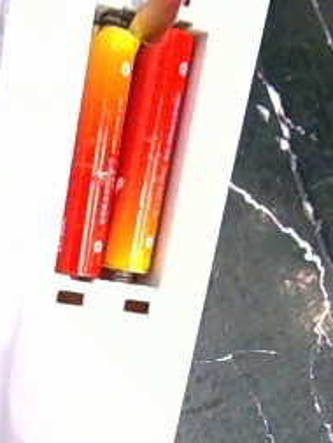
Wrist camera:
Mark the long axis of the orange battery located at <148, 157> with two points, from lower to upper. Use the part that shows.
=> <127, 272> and <171, 28>
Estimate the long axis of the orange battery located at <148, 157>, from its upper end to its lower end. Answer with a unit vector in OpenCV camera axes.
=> x=-0.17, y=0.99, z=-0.01
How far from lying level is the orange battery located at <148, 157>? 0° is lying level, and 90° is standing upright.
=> 2 degrees
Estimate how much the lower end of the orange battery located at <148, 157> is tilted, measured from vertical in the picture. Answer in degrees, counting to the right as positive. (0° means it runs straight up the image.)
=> -10
